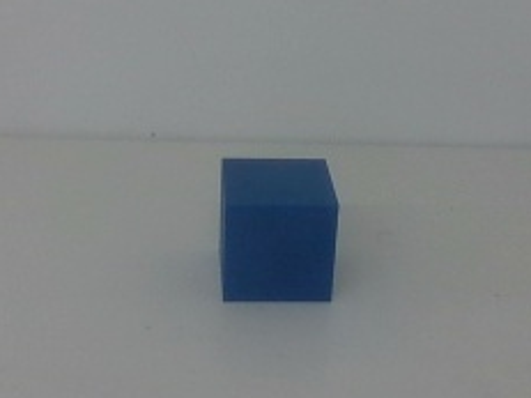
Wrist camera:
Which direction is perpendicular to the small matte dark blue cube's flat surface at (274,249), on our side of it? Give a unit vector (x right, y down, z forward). (0.06, 0.52, -0.85)
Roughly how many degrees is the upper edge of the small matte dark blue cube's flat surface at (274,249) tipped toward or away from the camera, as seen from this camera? toward by 34 degrees
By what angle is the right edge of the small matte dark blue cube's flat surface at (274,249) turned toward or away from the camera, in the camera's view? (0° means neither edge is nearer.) away by 5 degrees
